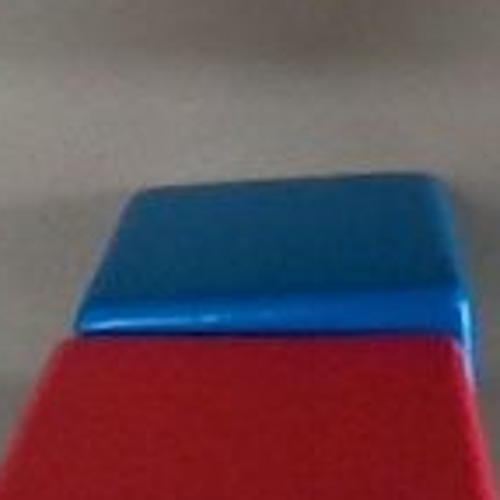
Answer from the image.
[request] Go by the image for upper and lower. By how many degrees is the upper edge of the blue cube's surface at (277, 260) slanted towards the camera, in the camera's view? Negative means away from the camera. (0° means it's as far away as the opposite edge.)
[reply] -66
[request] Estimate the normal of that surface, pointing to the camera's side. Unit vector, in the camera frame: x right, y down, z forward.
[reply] x=-0.07, y=-0.91, z=-0.40
